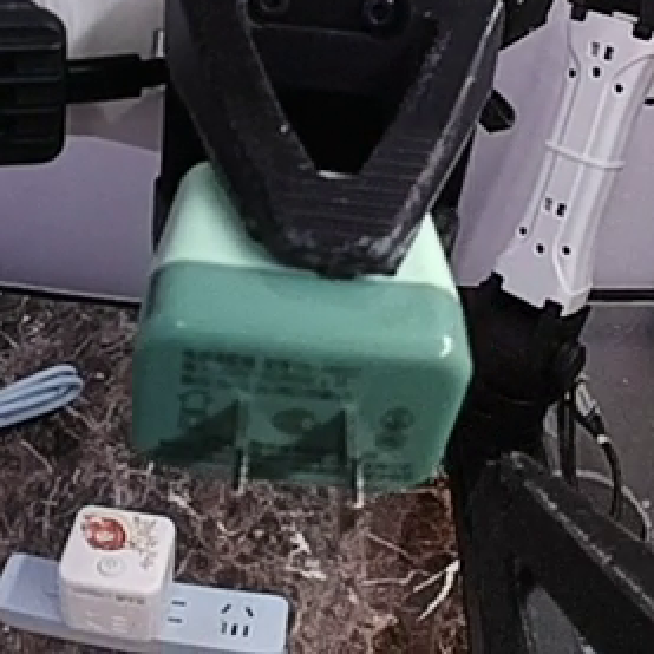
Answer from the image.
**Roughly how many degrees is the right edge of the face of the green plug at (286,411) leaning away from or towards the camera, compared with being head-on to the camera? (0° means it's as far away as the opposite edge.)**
0°

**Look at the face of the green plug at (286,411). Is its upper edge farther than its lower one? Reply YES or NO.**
NO

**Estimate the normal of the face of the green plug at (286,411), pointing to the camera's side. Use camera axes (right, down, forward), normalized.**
x=0.04, y=0.50, z=-0.86

